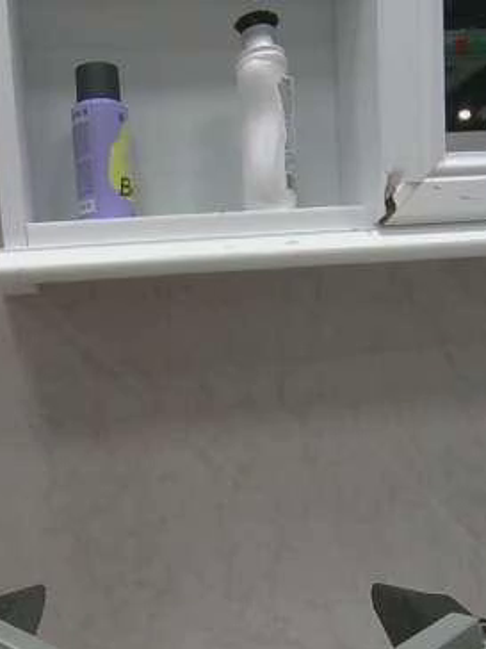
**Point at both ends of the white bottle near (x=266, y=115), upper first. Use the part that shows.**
(x=258, y=10) and (x=273, y=209)

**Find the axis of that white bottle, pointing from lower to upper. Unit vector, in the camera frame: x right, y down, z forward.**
x=-0.08, y=-0.99, z=0.08

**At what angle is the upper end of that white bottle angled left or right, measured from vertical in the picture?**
left by 4°

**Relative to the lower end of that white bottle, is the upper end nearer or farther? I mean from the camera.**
farther

